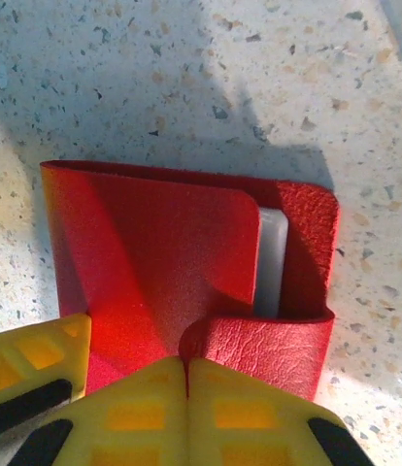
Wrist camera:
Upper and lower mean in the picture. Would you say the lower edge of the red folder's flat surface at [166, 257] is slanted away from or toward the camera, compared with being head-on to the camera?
Away from the camera.
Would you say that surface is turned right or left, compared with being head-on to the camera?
Left.
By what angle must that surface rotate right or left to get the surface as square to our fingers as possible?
Turn it 29° right.
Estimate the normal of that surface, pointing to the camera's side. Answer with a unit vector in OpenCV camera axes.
x=-0.45, y=0.28, z=-0.85
